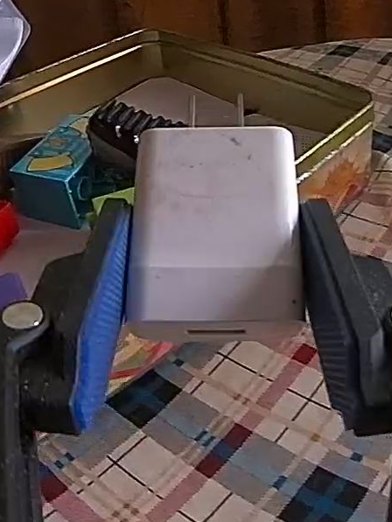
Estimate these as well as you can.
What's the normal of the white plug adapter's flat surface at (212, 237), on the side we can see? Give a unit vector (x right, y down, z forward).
[0.01, -0.32, -0.95]
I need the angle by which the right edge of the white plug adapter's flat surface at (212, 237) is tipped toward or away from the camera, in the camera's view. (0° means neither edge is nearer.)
away by 2°
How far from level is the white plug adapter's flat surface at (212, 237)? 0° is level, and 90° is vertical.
29°
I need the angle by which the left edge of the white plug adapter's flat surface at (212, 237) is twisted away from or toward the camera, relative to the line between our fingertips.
toward by 2°
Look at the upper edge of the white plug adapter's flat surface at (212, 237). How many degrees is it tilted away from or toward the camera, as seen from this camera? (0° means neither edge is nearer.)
away by 21°
